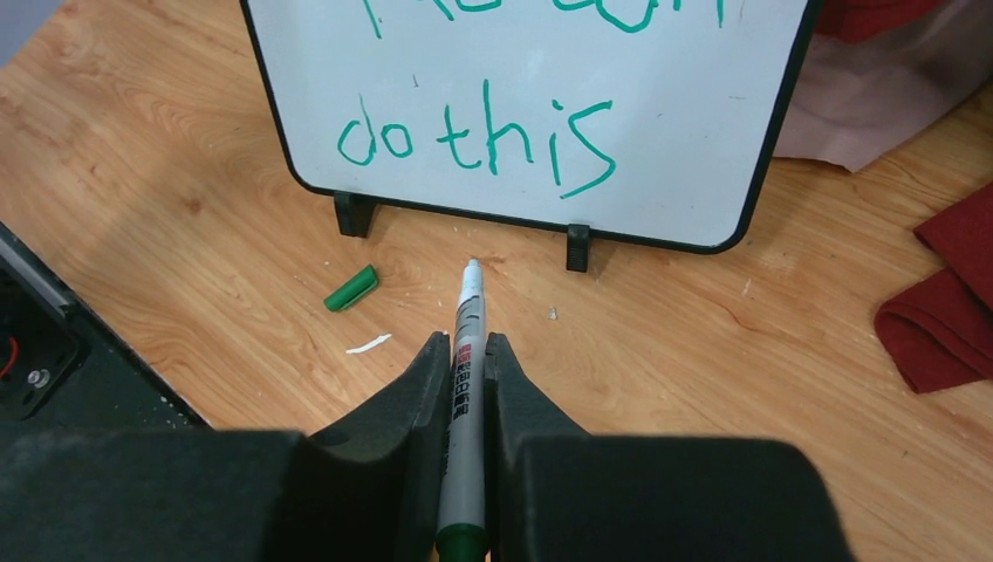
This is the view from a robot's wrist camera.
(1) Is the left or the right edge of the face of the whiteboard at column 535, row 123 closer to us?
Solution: Right.
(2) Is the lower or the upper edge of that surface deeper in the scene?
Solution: Lower.
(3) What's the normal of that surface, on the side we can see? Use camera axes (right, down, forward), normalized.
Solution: (-0.31, 0.59, -0.74)
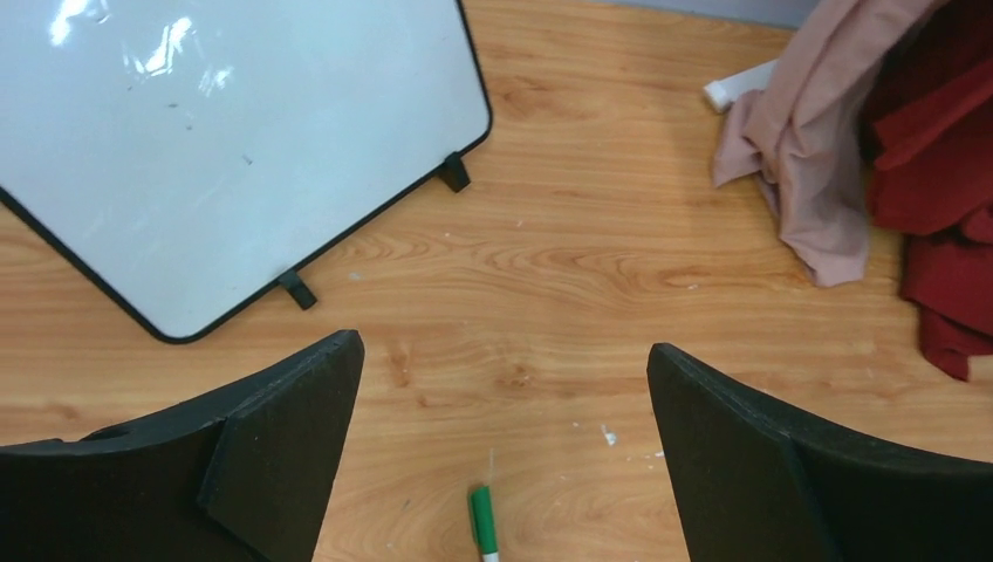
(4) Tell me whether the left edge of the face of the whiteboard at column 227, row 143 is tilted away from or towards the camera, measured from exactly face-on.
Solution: Towards.
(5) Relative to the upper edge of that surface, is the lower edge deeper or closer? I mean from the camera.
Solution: Deeper.
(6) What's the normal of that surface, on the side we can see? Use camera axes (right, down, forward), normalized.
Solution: (0.65, 0.37, -0.66)
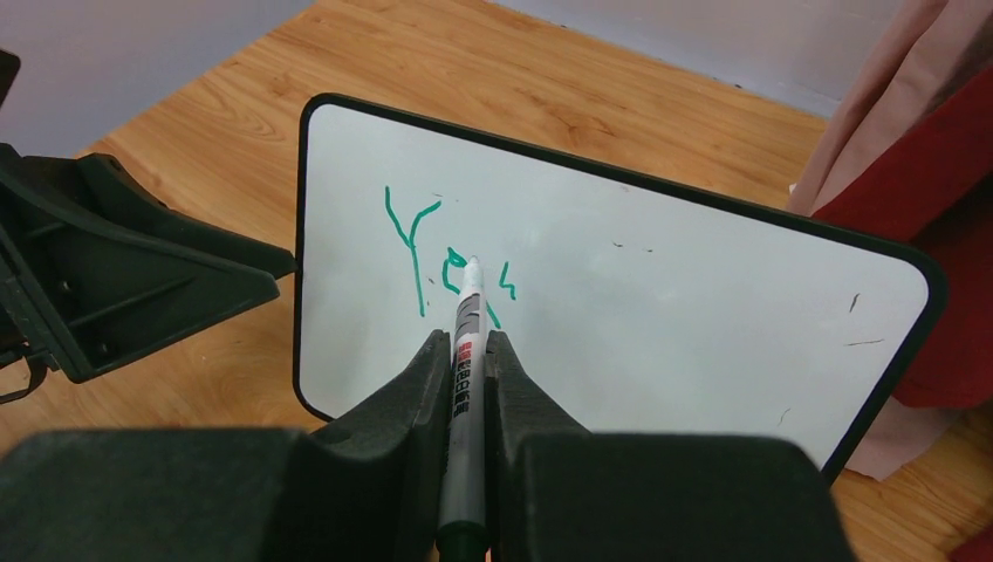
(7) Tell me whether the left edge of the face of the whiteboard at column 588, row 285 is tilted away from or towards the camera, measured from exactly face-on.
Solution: Away.
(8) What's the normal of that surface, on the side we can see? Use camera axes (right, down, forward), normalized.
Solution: (-0.37, 0.30, -0.88)
